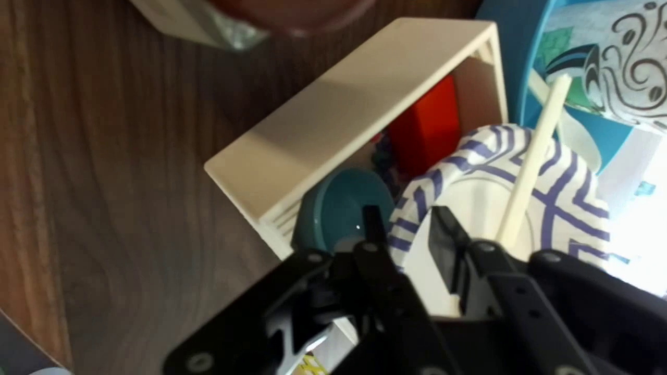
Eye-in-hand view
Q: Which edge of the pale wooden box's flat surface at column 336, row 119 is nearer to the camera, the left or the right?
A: right
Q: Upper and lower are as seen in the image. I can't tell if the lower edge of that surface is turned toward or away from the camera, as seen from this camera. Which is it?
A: toward
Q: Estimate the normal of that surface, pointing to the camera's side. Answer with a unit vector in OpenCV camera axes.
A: x=-0.39, y=-0.68, z=-0.62
